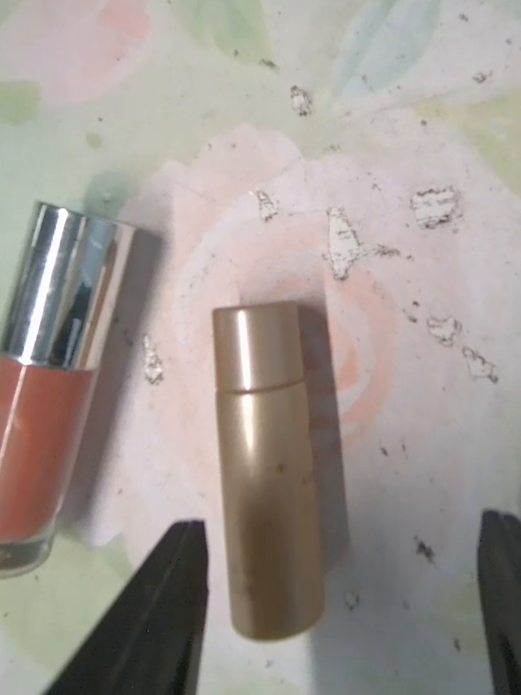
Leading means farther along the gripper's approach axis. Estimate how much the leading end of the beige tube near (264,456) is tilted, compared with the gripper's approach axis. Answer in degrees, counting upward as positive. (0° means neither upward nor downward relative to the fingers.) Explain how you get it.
Ends: upper (252,304); lower (278,639)
Axis, lower to upper (right, down, forward): [-0.10, -0.99, -0.10]
Fingers: [0.11, -0.61, 0.78]
Result: 59
